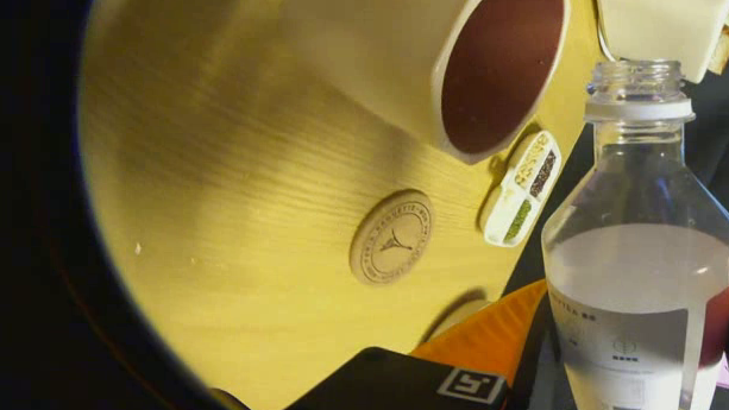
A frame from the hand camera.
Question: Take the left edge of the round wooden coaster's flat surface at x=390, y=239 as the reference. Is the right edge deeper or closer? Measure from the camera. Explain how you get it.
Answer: Normal (right, down, forward): [0.66, 0.40, -0.64]
Result: deeper

